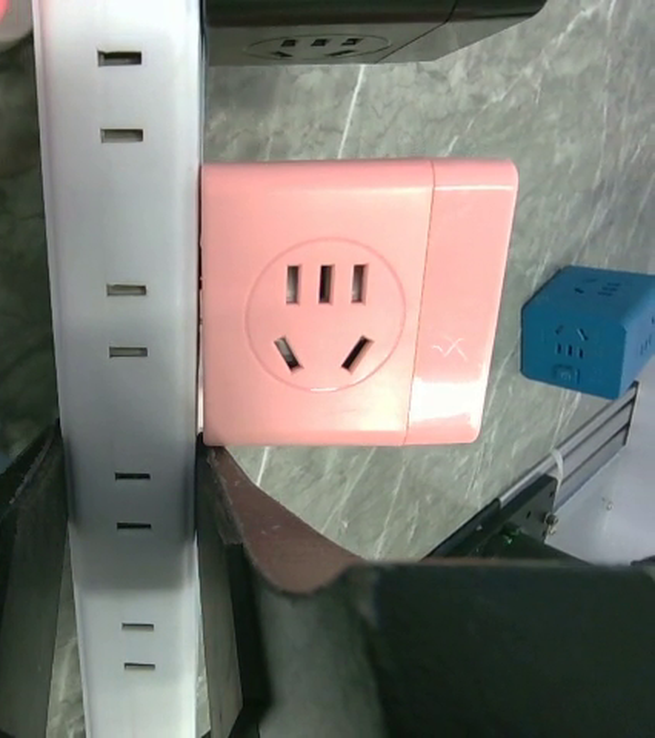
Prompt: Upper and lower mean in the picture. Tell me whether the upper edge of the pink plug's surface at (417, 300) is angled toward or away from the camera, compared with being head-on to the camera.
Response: Toward

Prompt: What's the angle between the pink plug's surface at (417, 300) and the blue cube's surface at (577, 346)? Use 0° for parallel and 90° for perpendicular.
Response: 53°

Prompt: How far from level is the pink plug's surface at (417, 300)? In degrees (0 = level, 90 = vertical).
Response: 39°

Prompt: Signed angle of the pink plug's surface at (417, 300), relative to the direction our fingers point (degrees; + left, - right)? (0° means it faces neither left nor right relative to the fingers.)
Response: 3

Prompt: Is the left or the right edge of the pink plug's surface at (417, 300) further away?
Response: Right

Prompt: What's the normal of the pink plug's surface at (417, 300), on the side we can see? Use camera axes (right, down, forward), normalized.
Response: x=0.20, y=0.30, z=-0.93

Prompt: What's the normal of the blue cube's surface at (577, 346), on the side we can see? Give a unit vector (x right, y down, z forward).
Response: x=-0.64, y=0.42, z=-0.64

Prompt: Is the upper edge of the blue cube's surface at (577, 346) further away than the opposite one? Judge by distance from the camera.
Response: Nope

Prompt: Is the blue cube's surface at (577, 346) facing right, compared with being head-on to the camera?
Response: Nope

